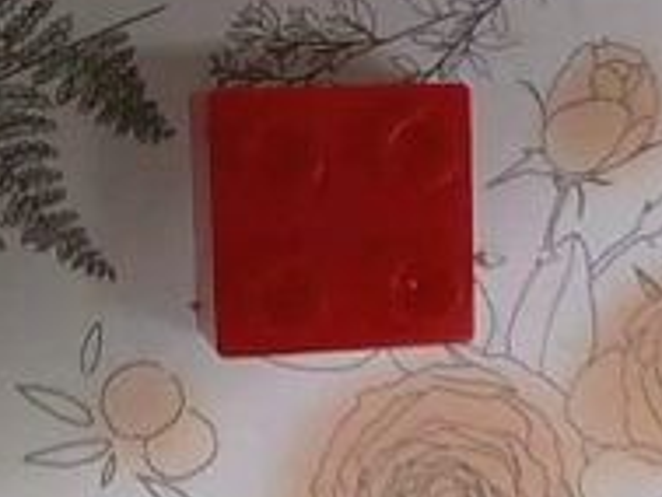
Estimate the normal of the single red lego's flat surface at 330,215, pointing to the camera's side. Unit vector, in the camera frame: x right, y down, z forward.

(0.12, 0.13, -0.98)

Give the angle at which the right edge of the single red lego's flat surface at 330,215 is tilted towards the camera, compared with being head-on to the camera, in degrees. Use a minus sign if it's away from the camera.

-7

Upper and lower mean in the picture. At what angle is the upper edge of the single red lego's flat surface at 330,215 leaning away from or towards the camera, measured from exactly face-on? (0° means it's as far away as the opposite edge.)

Towards by 6°.

